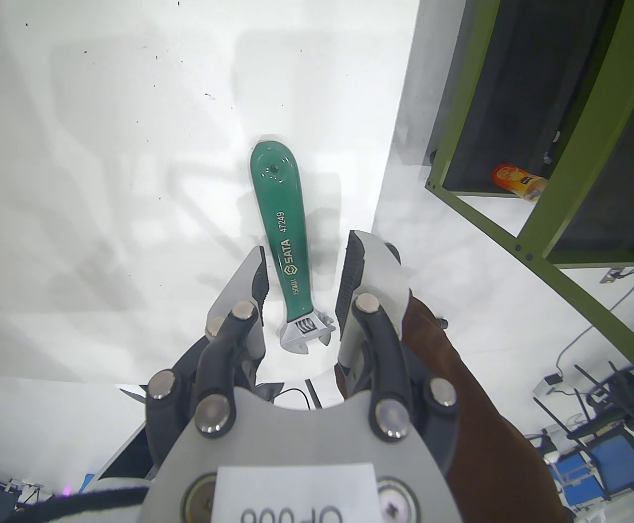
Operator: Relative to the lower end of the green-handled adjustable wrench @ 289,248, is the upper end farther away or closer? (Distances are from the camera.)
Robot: Closer.
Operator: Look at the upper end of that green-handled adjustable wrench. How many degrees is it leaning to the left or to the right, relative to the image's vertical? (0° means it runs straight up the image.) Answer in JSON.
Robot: {"direction": "left", "degrees": 12}
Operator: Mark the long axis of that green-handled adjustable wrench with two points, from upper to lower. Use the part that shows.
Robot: 267,140 and 311,352
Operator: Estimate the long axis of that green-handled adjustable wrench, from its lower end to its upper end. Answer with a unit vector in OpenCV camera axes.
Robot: x=-0.10, y=-0.77, z=-0.63
